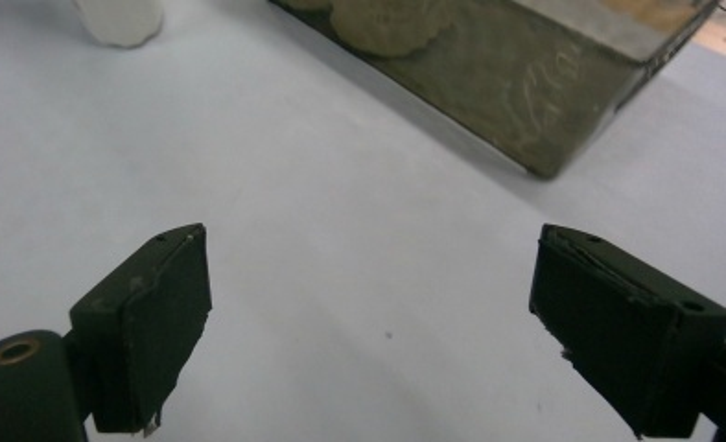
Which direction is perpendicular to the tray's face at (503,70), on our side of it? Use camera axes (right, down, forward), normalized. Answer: (-0.71, 0.58, -0.41)
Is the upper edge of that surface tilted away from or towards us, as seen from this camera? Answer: Towards.
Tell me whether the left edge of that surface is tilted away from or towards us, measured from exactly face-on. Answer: Away.
